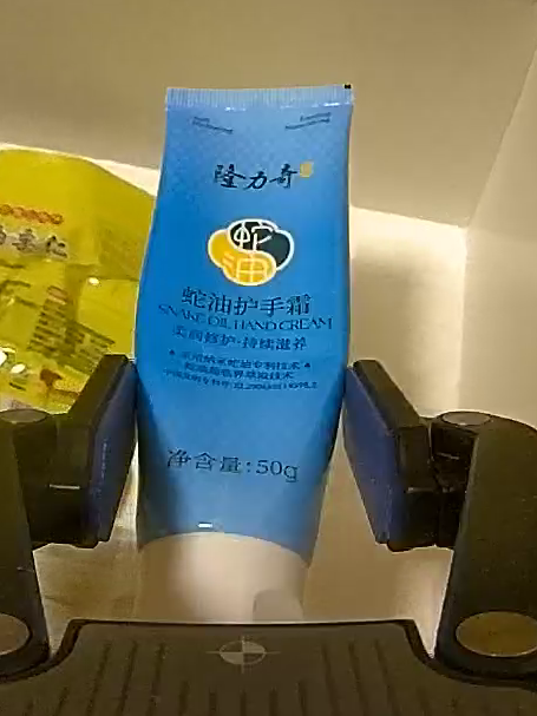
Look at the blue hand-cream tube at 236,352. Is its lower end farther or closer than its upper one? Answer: Closer
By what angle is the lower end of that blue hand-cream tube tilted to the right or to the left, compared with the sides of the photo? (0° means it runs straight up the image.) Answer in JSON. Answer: {"direction": "left", "degrees": 3}
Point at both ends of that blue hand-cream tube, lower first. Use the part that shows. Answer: 221,624 and 251,79
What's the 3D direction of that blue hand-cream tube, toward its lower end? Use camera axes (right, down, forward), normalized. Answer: [-0.03, 0.86, -0.50]
